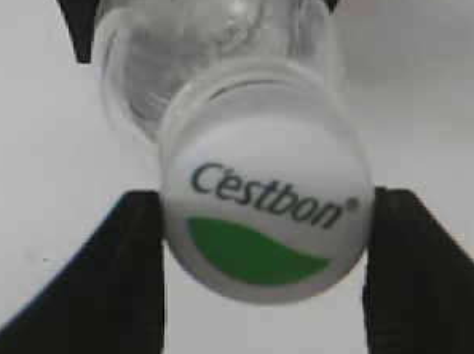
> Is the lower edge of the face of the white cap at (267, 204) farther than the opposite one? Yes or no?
Yes.
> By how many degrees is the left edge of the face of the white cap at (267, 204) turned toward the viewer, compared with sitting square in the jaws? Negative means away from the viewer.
-2
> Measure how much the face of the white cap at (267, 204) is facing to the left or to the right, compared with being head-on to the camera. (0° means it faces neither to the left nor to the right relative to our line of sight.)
Left by 1 degree.
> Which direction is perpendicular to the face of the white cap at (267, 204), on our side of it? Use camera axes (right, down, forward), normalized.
(-0.05, 0.38, -0.92)
